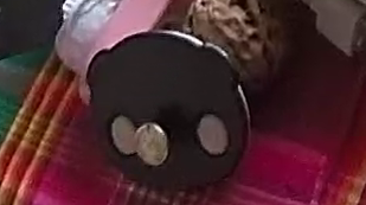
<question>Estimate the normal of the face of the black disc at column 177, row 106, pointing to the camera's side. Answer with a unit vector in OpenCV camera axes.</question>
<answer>[-0.37, 0.29, -0.88]</answer>
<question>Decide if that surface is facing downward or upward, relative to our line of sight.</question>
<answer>Down.</answer>
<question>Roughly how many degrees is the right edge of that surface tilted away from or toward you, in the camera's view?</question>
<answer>23° toward.</answer>
